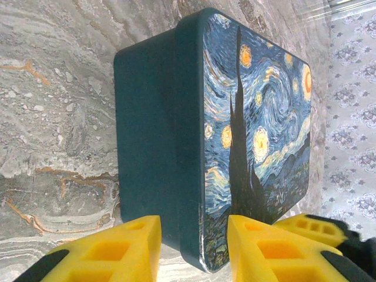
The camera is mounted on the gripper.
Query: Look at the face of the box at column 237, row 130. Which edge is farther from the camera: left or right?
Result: the right edge
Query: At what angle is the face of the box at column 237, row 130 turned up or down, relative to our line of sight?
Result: down by 3 degrees
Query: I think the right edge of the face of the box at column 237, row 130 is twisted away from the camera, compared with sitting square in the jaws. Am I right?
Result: yep
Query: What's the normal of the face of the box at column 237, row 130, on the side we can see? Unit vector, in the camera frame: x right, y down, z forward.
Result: (0.74, 0.06, -0.67)
